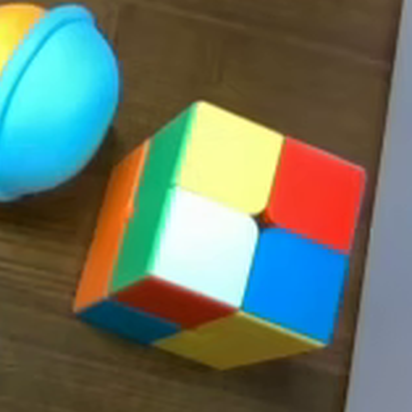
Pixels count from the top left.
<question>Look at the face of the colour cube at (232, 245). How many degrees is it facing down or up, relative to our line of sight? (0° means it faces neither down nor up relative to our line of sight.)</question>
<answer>up by 15 deg</answer>
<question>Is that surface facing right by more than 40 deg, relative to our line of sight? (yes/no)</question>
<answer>no</answer>
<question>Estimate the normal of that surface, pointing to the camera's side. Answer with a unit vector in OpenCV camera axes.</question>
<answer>(0.45, -0.27, -0.85)</answer>
